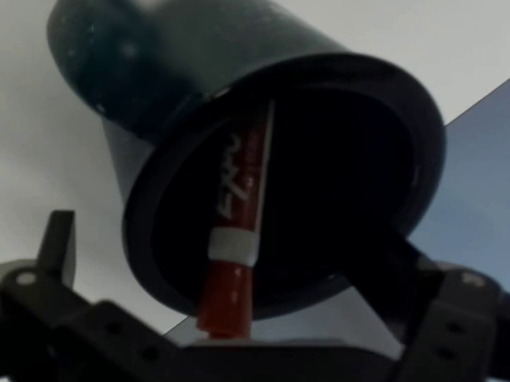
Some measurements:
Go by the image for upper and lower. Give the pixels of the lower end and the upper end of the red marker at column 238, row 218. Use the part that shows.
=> column 221, row 339 and column 255, row 100
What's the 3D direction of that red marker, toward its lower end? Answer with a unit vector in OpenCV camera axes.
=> (-0.13, 0.96, -0.27)
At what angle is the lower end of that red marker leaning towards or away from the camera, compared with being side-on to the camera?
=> Towards by 13 degrees
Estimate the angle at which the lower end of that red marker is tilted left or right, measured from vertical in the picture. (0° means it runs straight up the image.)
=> Left by 8 degrees
